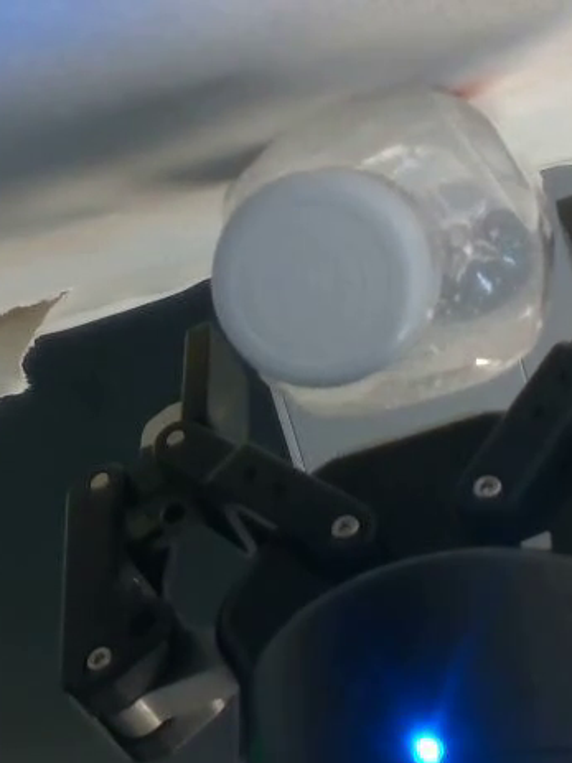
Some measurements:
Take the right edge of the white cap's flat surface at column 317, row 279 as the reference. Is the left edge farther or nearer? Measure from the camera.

Farther.

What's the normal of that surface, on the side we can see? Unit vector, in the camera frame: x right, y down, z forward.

(-0.23, 0.16, -0.96)

